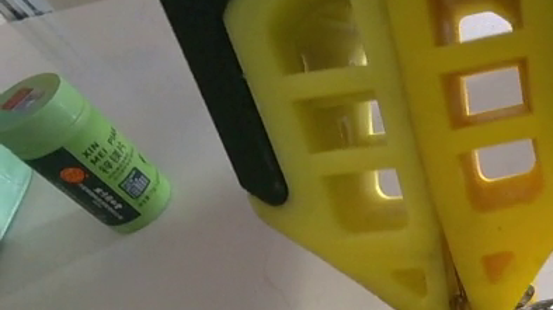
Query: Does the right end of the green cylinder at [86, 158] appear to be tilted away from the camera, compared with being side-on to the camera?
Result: yes
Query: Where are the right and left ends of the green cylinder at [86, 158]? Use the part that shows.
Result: [155, 218] and [6, 90]
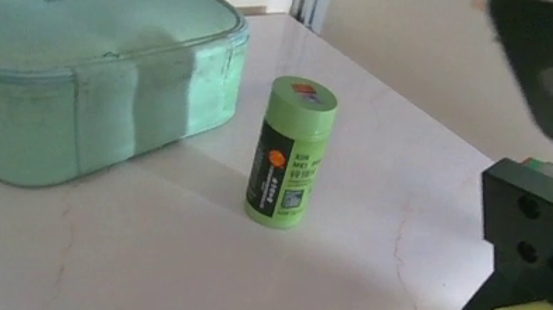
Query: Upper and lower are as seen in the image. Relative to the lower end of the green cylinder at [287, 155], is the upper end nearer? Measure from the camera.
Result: yes
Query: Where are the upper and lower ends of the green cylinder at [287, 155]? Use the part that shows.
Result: [309, 79] and [267, 225]
